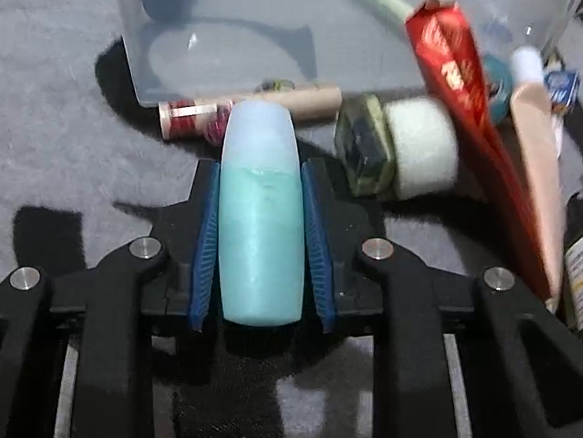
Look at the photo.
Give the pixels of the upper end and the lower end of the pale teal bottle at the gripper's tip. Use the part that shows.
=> (257,100) and (263,327)
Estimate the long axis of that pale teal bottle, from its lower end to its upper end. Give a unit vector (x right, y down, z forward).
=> x=-0.07, y=-0.91, z=0.41
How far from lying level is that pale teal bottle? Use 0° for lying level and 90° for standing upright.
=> 1 degree
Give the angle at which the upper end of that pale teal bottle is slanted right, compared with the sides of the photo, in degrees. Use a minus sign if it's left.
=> -2
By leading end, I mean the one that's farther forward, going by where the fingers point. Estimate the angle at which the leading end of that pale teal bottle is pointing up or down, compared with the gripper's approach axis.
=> Up by 29 degrees
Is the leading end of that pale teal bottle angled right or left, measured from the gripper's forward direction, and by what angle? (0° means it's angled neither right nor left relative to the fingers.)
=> Left by 2 degrees
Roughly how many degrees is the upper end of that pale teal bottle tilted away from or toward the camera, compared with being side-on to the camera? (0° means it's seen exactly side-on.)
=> Away from the camera by 28 degrees
